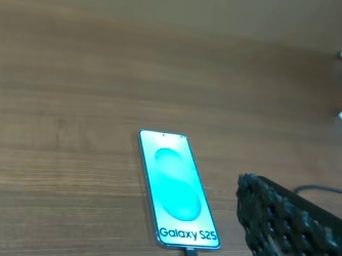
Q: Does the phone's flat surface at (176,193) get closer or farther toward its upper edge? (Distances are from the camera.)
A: Farther.
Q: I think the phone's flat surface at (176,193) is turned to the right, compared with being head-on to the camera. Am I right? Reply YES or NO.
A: YES
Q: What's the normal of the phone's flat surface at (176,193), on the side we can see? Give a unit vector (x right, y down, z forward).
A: [0.38, -0.64, -0.67]
